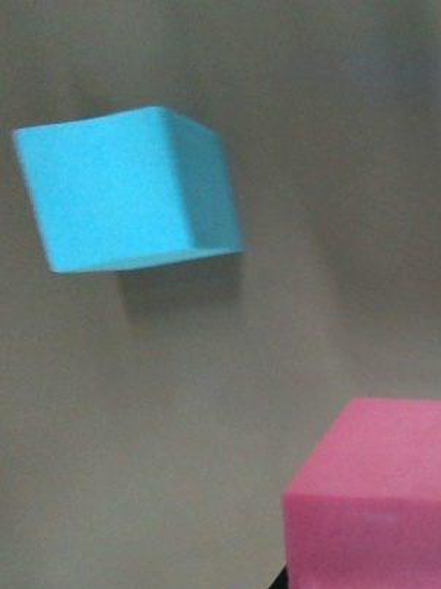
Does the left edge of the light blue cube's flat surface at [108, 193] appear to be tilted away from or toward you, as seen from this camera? away
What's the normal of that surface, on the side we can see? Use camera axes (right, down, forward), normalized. x=-0.43, y=0.01, z=-0.90
